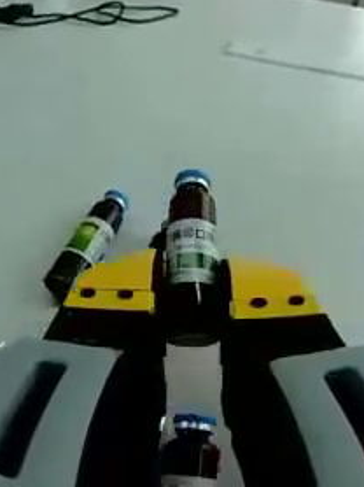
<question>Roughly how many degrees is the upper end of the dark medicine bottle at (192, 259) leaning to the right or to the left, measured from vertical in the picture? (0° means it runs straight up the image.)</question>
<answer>right by 1 deg</answer>
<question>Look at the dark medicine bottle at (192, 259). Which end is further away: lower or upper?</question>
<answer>upper</answer>
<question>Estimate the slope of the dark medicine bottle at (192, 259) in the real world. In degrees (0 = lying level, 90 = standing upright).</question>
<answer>1 deg</answer>
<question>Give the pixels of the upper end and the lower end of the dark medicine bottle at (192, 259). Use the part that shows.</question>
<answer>(193, 170) and (190, 346)</answer>
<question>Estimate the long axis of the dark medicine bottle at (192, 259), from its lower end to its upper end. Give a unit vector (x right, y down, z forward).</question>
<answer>x=0.04, y=-0.76, z=0.64</answer>
